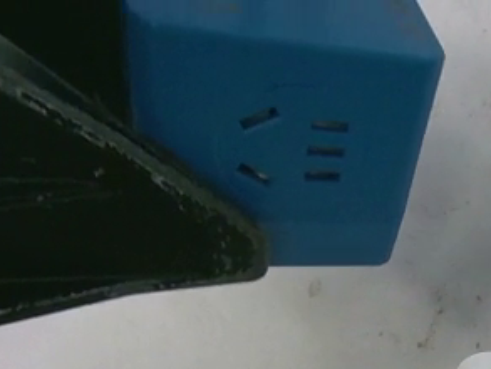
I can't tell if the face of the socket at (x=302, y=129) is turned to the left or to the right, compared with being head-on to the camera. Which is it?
right
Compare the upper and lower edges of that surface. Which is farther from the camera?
lower
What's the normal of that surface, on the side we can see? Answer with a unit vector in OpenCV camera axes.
x=0.11, y=0.54, z=-0.83
